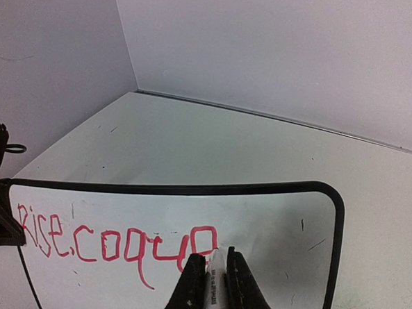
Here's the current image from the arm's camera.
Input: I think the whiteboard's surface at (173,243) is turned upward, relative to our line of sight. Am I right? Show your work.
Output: Normal (right, down, forward): (-0.21, 0.08, -0.98)
Result: nope
